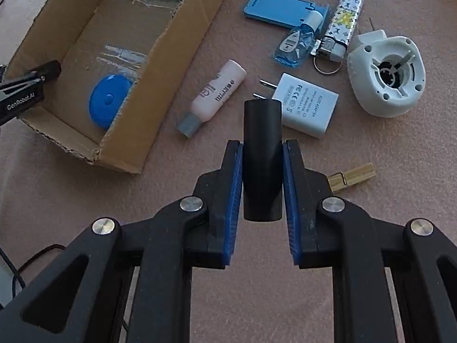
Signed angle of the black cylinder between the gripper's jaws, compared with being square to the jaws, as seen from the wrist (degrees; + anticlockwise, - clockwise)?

-2

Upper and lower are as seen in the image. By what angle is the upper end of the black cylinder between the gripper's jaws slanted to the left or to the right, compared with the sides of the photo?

Right by 2°

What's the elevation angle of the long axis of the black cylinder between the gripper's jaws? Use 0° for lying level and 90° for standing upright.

15°

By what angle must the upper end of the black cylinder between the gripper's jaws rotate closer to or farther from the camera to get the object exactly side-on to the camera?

Turn it farther from the camera by 6°

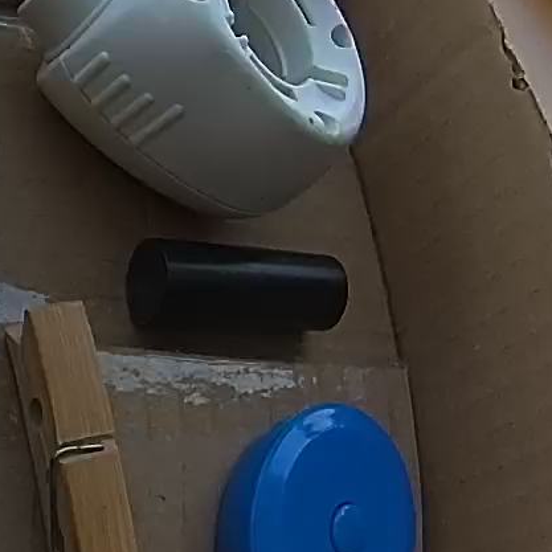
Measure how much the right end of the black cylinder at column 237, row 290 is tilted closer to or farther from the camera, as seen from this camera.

Farther by 37°

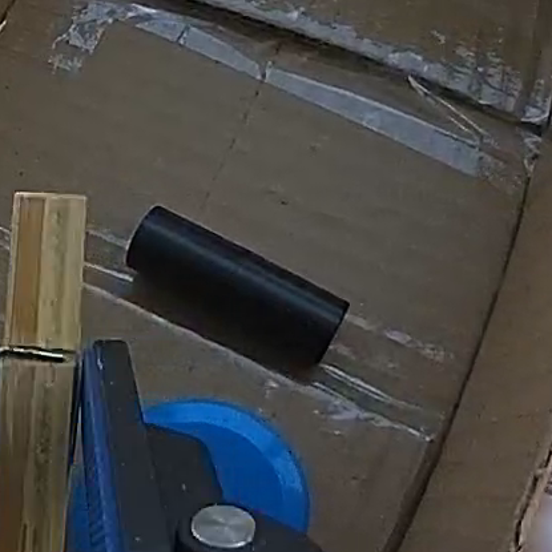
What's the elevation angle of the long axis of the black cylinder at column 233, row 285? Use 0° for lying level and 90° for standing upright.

3°

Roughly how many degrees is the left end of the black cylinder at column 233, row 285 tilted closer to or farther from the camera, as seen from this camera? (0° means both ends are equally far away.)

Farther by 4°

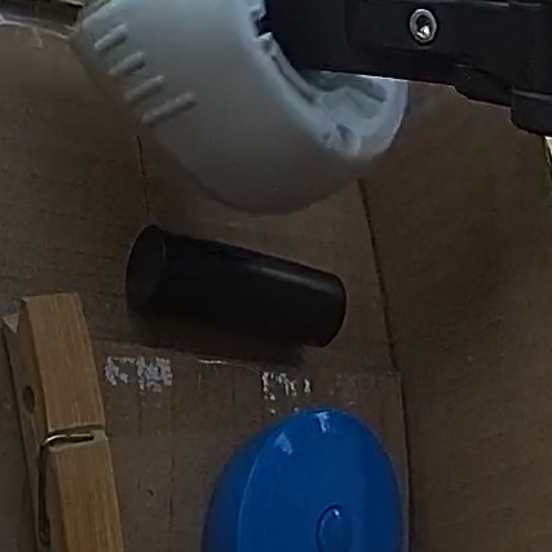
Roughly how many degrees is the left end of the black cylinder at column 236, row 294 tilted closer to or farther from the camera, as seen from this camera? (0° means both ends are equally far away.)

Closer by 38°

